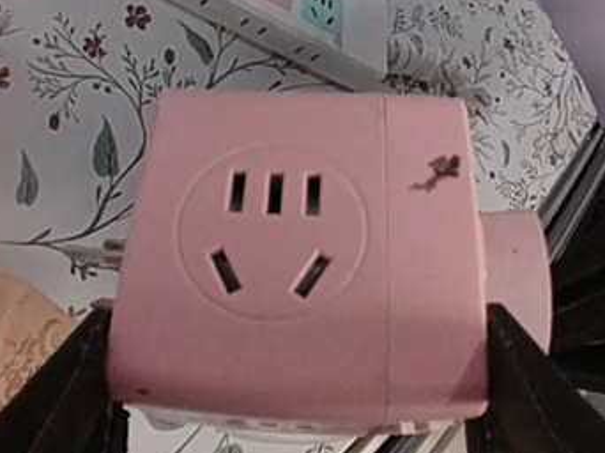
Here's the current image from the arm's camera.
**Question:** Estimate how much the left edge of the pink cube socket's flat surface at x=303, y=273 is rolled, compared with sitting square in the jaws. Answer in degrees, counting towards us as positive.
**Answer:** -2

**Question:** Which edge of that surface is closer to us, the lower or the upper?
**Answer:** Lower.

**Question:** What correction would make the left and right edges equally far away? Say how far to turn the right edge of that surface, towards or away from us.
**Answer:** Turn it away from us by 1°.

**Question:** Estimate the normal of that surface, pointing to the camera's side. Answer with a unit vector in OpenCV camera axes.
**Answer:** [-0.02, -0.39, -0.92]

